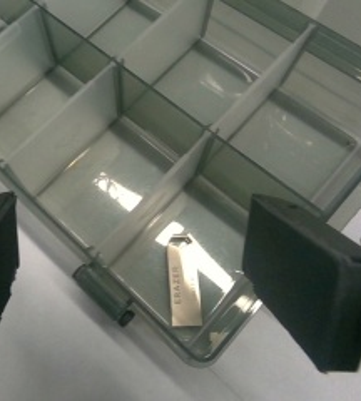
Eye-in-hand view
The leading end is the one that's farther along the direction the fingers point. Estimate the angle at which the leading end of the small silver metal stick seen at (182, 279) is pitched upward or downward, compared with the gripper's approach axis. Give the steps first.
Ends: upper (175, 234); lower (189, 326)
Axis, lower to upper (right, down, forward): [-0.15, -0.94, 0.31]
Fingers: [-0.21, -0.31, 0.93]
Result: 52° up

